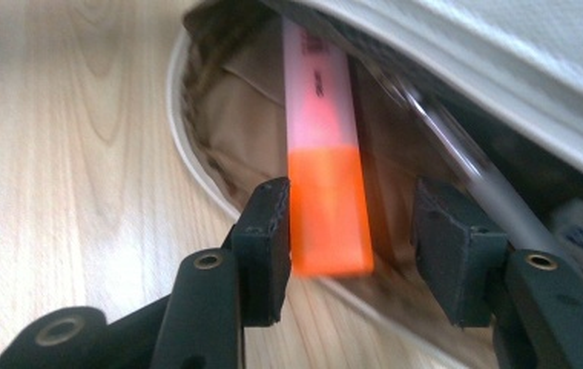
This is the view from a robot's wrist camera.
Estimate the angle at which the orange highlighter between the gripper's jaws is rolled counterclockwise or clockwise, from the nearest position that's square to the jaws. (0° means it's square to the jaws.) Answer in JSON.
{"direction": "counterclockwise", "degrees": 8}

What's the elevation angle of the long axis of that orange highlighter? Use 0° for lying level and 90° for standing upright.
3 degrees

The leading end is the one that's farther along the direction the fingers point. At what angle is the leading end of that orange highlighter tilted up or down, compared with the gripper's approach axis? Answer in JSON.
{"direction": "up", "degrees": 52}

